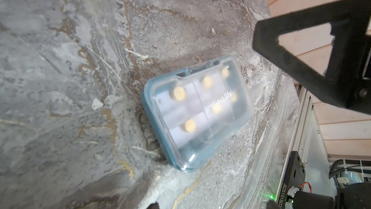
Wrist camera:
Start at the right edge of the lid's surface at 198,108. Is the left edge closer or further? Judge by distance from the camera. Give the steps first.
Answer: Normal (right, down, forward): (0.67, -0.14, -0.73)
Result: closer
